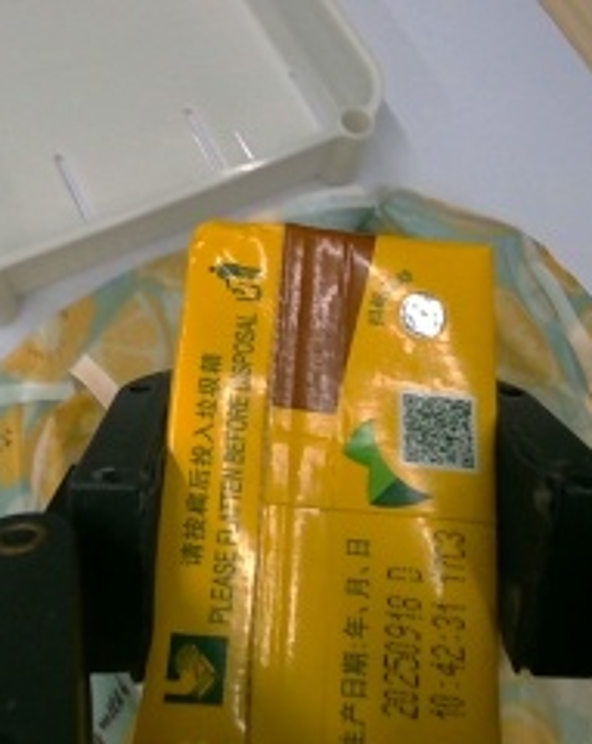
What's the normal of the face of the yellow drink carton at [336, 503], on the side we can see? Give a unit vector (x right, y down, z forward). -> x=0.08, y=-0.32, z=-0.94
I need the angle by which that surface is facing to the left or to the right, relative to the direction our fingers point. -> To the right by 1°
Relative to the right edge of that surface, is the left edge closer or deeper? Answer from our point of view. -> Closer
